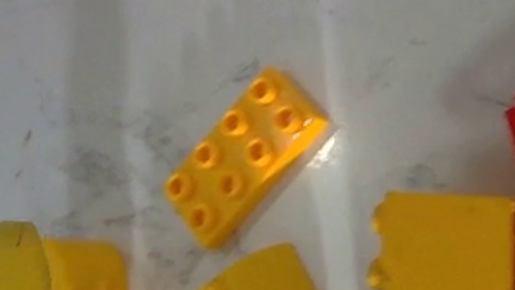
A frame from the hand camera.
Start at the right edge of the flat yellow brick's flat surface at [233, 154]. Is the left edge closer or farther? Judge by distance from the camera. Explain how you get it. Normal (right, down, forward): (-0.52, -0.13, -0.85)
Result: farther
